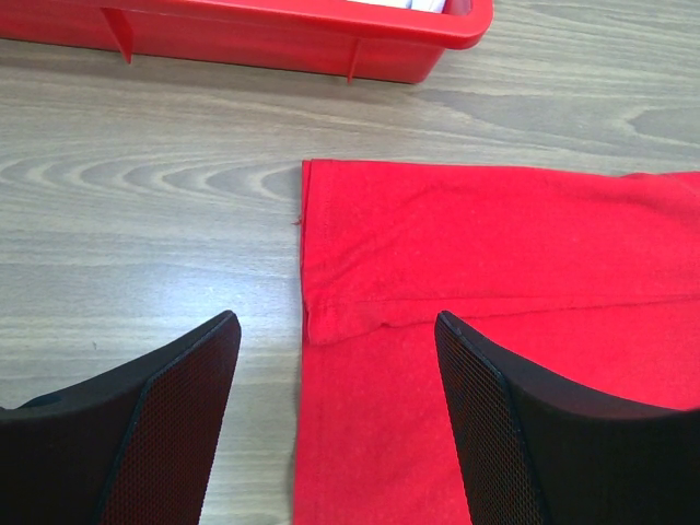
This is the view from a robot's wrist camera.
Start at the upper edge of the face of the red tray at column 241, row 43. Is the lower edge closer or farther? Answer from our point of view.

farther

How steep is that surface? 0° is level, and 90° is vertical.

81 degrees

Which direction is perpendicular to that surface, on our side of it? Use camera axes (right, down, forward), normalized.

[-0.04, 1.00, -0.03]

